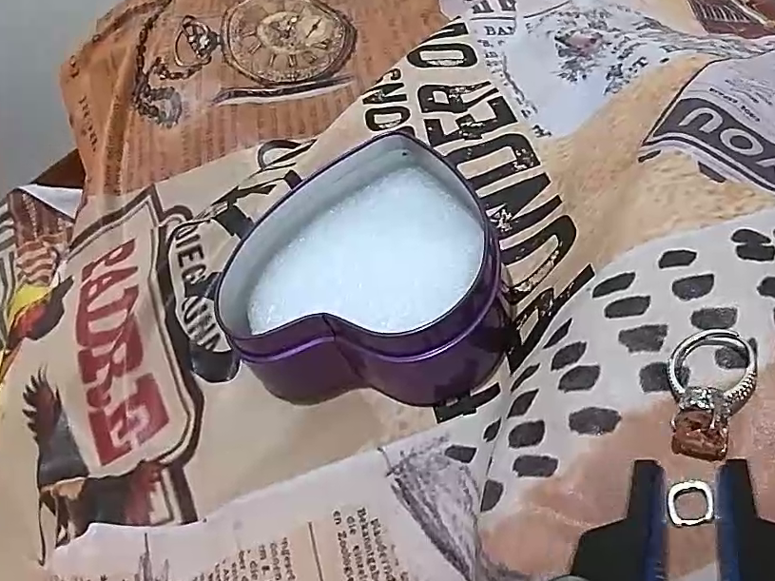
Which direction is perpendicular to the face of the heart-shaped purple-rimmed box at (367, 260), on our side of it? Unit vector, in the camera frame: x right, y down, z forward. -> [-0.35, -0.63, -0.69]
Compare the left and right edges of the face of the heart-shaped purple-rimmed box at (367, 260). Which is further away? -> The left edge
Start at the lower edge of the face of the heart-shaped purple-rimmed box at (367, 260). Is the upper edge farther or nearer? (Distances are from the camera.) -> Farther
